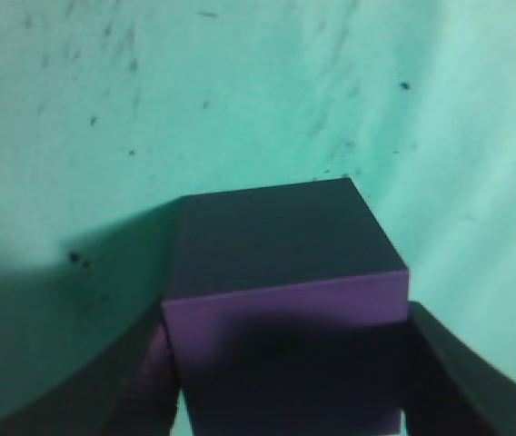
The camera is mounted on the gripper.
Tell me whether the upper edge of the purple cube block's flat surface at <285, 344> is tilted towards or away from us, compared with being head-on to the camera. Towards us.
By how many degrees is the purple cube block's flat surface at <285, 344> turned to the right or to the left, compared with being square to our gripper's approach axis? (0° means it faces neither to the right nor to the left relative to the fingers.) To the right by 3 degrees.
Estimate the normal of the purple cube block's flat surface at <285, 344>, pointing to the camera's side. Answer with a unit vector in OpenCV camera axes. [0.01, 0.42, -0.91]
